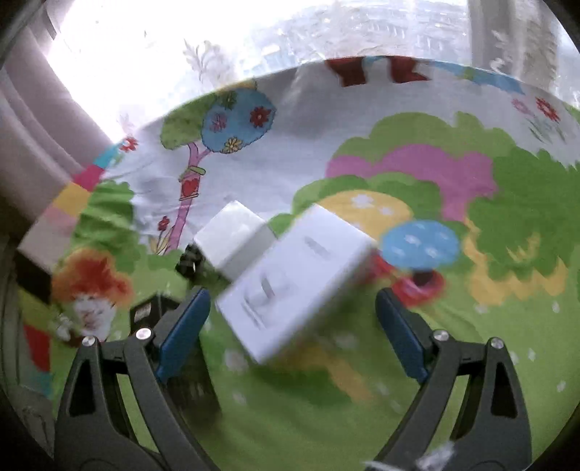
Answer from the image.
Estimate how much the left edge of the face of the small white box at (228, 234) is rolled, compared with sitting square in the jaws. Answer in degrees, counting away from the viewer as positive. 16
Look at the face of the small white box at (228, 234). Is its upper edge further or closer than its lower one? Further.
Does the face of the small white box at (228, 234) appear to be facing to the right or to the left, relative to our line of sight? To the left.
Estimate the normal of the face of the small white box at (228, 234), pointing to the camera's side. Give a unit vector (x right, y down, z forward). [-0.29, -0.53, -0.80]
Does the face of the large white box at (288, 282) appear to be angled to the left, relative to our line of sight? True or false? True.
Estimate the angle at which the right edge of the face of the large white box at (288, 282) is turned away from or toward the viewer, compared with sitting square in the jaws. 18 degrees toward the viewer.
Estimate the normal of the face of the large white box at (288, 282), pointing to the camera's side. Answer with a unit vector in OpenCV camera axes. [-0.31, -0.50, -0.81]
